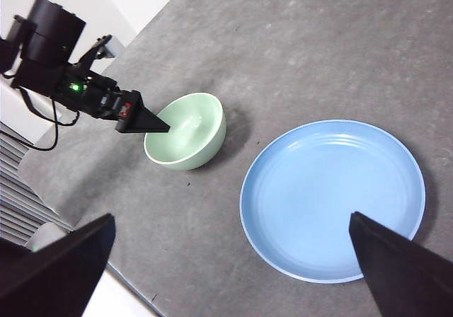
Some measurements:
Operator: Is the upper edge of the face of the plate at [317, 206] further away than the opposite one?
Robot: Yes.
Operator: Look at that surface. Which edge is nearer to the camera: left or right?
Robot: Right.
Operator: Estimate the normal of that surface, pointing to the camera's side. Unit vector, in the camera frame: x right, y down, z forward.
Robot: (-0.40, -0.52, -0.75)
